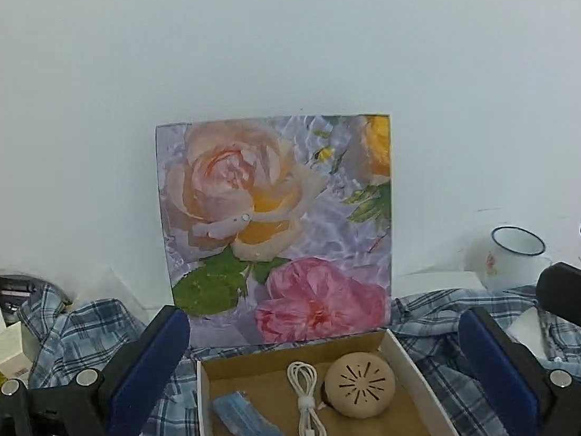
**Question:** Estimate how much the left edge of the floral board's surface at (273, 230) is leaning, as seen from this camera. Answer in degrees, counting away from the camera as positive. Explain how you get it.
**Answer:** Normal (right, down, forward): x=0.08, y=0.15, z=-0.99
Result: -2

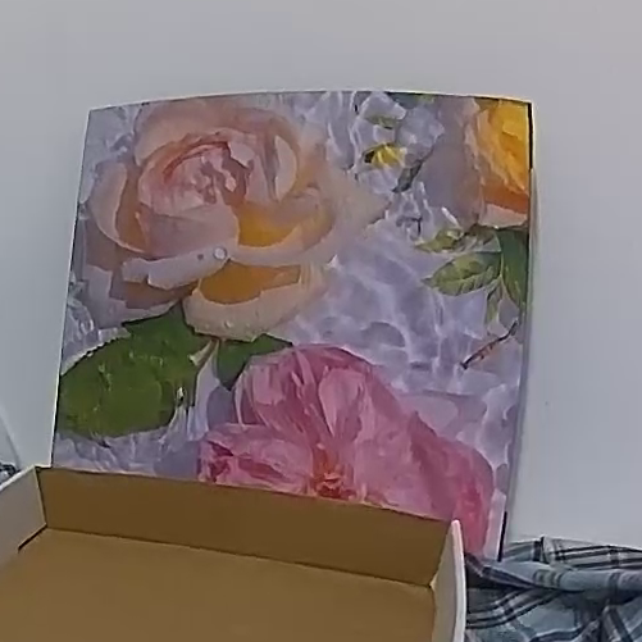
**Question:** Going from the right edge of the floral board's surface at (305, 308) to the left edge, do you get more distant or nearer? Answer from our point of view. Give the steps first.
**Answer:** Normal (right, down, forward): x=-0.25, y=-0.22, z=-0.94
Result: More distant.

